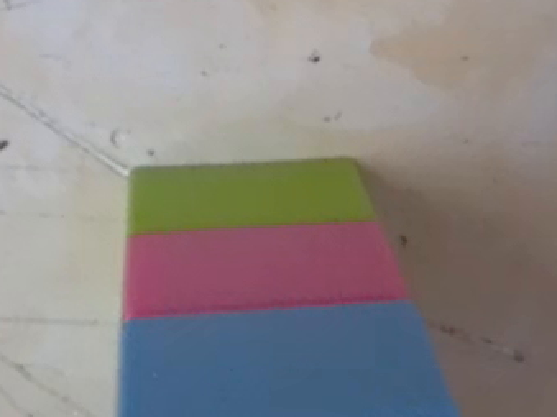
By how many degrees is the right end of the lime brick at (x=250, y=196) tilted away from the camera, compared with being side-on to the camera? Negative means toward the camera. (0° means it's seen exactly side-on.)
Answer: 4
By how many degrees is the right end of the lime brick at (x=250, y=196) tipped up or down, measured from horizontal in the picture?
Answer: up by 3 degrees
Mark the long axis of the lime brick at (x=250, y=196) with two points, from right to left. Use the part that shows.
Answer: (x=374, y=190) and (x=126, y=201)
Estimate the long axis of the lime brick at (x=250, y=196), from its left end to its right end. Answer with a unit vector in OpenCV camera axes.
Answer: x=0.99, y=-0.04, z=0.10
